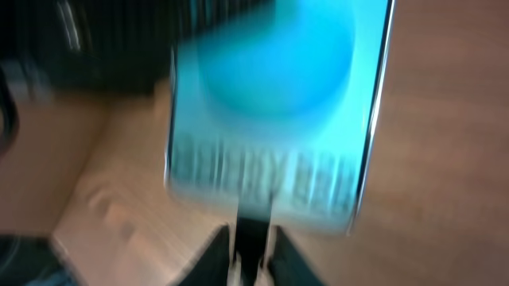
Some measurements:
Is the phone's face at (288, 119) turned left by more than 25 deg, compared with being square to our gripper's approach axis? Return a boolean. False
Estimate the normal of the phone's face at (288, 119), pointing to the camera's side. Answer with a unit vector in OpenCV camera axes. [-0.22, 0.06, -0.97]
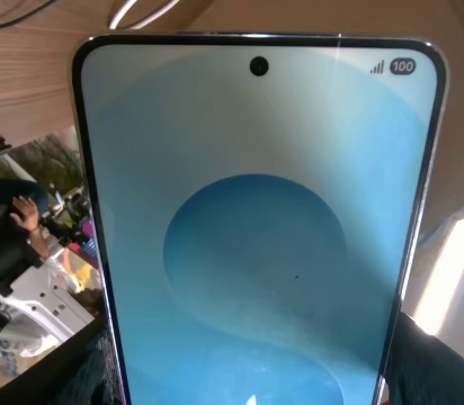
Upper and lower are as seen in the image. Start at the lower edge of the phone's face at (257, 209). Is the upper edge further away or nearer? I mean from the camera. Nearer.
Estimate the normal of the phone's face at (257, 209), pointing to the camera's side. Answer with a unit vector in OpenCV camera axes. [-0.03, 0.33, -0.94]
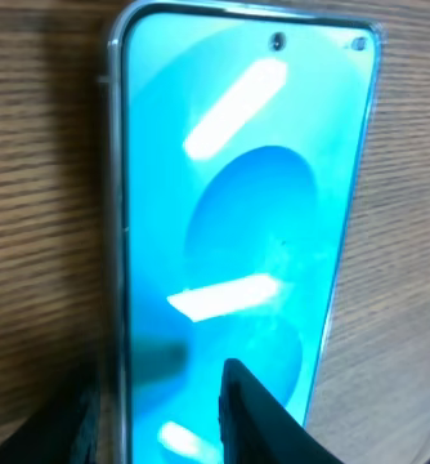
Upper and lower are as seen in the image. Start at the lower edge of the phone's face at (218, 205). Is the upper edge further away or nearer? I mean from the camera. Nearer.
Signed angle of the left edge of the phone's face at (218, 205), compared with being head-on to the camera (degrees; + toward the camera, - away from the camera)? 37
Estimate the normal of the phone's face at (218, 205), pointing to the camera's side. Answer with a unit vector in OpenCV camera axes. [0.57, 0.33, -0.75]
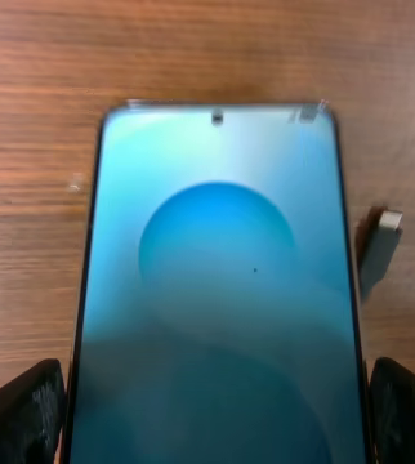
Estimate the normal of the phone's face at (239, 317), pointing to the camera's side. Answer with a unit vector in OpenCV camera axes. [-0.01, -0.18, -0.98]
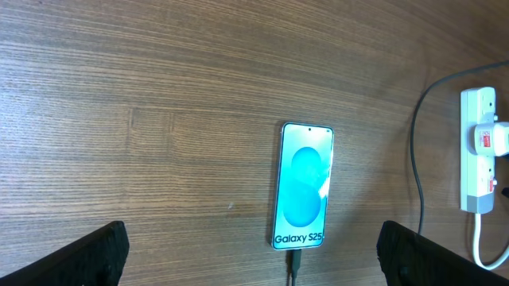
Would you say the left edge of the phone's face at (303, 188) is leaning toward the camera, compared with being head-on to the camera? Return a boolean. True
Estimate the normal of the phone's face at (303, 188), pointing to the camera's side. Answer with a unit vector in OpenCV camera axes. [0.36, 0.04, -0.93]
